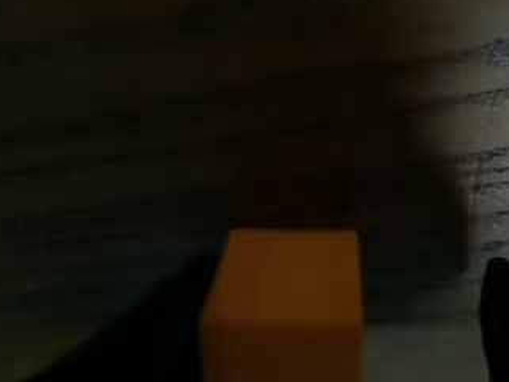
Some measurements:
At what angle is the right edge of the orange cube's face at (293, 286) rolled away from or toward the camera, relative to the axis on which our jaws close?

1 degree away.

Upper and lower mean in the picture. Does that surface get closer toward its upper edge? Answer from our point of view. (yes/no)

No.

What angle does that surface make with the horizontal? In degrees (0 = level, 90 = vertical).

86 degrees.

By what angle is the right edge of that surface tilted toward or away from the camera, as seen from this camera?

4 degrees toward.

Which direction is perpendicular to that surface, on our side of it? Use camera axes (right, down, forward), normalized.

x=-0.07, y=-0.87, z=-0.49

